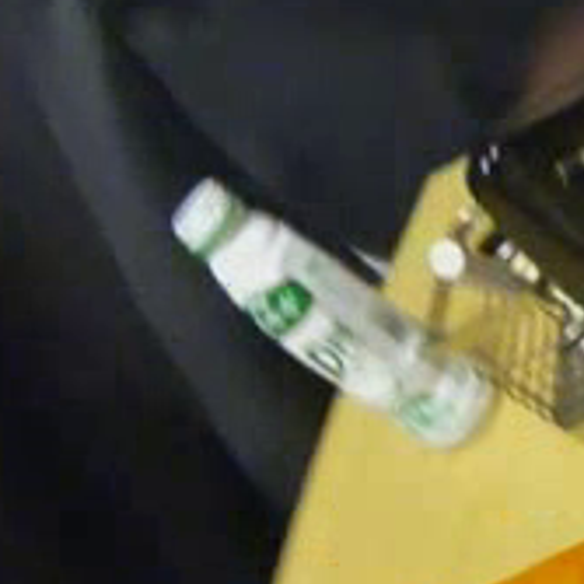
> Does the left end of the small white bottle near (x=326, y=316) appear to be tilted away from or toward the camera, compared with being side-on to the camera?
toward the camera
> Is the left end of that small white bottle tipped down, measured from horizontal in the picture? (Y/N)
N
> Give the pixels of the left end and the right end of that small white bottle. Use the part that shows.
(x=184, y=196) and (x=477, y=427)
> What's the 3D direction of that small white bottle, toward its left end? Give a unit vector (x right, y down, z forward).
x=-0.75, y=-0.64, z=-0.16
